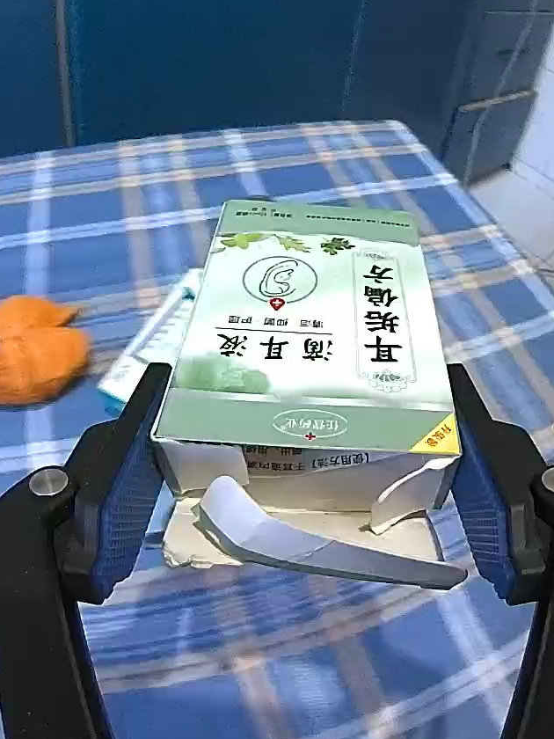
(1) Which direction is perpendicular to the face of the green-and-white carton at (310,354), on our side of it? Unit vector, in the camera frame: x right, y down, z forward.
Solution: [0.02, -0.63, -0.78]
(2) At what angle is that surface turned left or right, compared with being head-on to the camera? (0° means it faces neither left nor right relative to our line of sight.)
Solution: 4 deg right
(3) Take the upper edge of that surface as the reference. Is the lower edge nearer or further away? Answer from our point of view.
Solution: nearer
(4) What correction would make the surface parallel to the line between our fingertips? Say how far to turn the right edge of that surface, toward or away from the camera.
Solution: turn it 3 deg toward the camera
